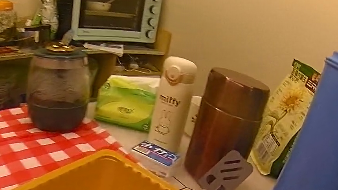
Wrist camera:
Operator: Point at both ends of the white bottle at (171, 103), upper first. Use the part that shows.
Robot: (180, 57) and (161, 149)
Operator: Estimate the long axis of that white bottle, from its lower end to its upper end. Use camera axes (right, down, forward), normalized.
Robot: (0.20, -0.94, -0.28)
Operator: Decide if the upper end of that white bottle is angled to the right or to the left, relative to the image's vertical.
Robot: to the right
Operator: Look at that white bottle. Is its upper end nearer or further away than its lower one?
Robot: nearer
